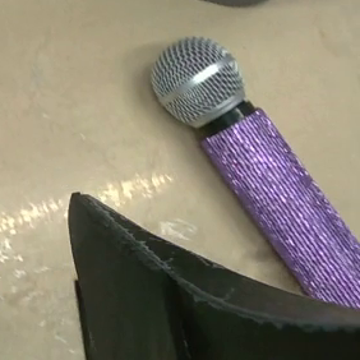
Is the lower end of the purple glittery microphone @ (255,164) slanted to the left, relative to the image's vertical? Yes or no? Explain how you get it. Ends: lower (359,308); upper (170,45)
Result: No.
